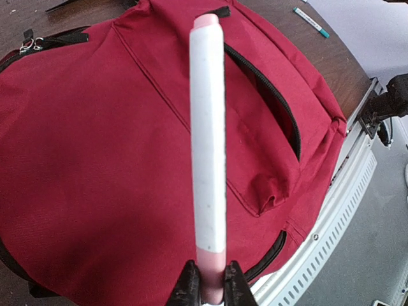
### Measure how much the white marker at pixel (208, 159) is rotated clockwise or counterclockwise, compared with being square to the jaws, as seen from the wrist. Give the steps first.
Ends: upper (205, 14); lower (212, 304)
Axis, lower to upper (right, down, forward): [-0.03, -0.99, -0.10]
Fingers: [0.03, -0.38, 0.92]
Result: Counterclockwise by 1 deg

